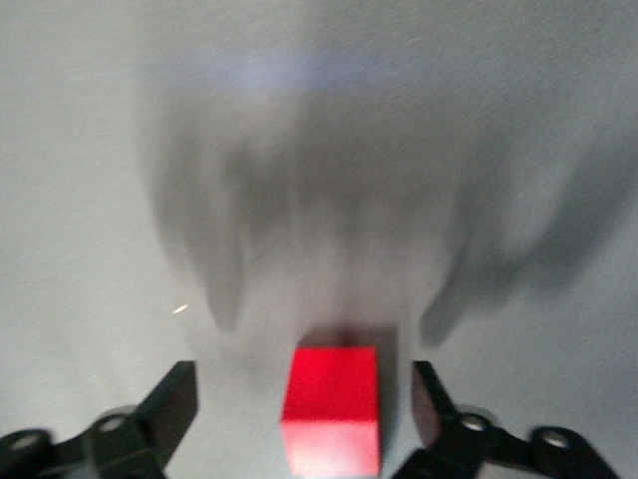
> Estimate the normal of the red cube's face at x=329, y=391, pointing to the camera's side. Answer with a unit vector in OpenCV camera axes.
(-0.11, -0.87, -0.48)
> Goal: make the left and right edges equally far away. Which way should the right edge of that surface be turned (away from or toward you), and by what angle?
turn it away from me by 7°
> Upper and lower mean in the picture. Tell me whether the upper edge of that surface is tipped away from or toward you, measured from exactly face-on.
away
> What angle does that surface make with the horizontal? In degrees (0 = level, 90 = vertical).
89°
